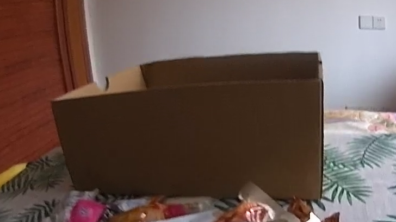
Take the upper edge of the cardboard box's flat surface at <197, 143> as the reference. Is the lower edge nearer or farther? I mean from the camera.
farther
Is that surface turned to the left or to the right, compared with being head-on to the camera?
left
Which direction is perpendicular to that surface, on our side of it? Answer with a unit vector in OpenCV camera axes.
x=-0.31, y=0.32, z=-0.90
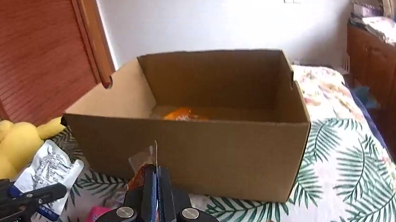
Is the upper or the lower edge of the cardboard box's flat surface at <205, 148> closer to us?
upper
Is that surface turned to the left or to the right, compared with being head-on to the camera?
left
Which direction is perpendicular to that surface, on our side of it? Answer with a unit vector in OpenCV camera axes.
x=-0.23, y=0.56, z=-0.79
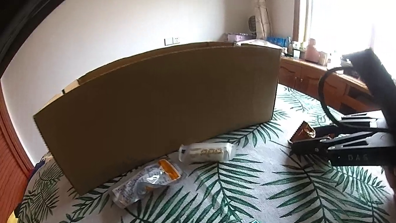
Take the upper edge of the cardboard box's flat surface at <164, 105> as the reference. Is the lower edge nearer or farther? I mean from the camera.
farther
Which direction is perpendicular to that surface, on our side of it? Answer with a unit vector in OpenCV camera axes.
x=0.40, y=0.38, z=-0.83
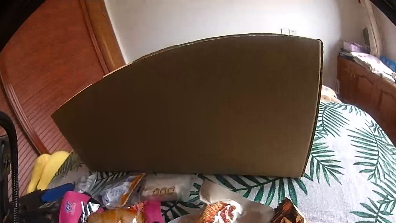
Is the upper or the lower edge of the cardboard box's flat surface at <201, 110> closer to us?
upper
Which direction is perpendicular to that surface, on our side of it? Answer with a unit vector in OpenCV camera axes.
x=-0.25, y=0.50, z=-0.83
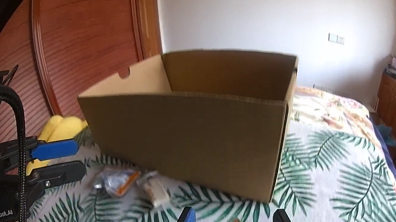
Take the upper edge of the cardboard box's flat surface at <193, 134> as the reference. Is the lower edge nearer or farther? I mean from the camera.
farther
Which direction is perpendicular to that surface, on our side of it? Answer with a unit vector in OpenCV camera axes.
x=-0.46, y=0.49, z=-0.74
